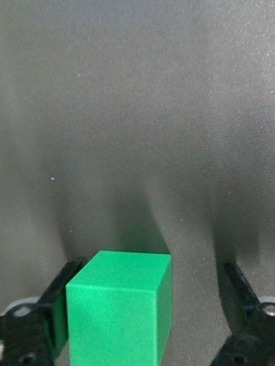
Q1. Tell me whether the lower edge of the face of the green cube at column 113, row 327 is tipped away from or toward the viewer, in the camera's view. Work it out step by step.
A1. Normal (right, down, forward): [-0.23, 0.08, -0.97]
Result: away from the viewer

